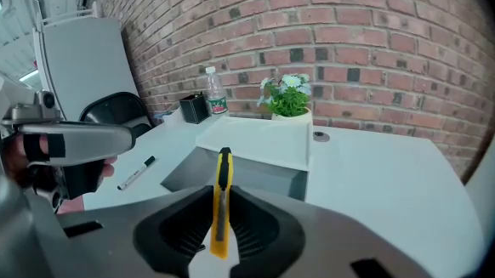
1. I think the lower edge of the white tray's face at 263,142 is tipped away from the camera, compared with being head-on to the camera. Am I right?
No
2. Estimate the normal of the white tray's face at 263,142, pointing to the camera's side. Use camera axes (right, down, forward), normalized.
x=-0.10, y=-0.82, z=-0.57
